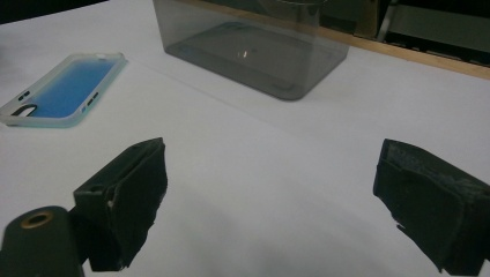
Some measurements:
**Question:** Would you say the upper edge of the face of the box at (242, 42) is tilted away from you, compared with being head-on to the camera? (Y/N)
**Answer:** N

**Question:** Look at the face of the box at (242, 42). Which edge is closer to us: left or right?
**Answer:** Right.

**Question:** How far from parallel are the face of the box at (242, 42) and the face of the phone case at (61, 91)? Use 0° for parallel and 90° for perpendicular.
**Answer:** 90°.

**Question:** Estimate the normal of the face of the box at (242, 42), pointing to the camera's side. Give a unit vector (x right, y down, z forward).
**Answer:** x=-0.61, y=0.55, z=-0.58

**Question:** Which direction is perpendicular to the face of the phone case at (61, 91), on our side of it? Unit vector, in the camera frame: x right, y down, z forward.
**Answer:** x=-0.02, y=-0.74, z=-0.67

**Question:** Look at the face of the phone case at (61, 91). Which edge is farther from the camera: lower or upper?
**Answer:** Upper.

